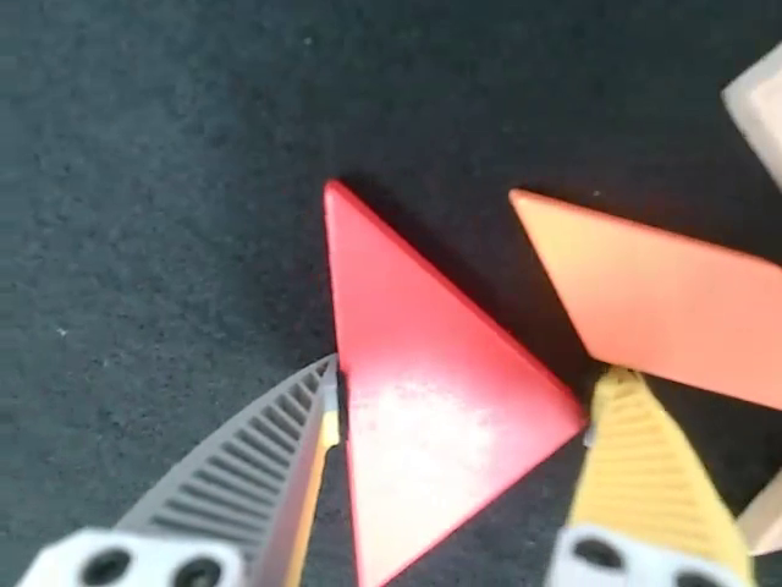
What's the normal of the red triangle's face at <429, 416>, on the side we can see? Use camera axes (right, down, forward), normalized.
x=-0.07, y=0.38, z=-0.92
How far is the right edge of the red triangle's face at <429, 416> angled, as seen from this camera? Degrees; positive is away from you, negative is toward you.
-1
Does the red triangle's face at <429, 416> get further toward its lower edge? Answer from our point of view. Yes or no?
Yes
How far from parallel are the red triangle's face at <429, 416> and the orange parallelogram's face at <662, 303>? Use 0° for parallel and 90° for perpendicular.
9 degrees
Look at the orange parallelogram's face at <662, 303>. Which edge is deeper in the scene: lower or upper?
The lower edge
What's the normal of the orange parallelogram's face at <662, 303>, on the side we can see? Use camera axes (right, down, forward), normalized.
x=-0.18, y=0.48, z=-0.86
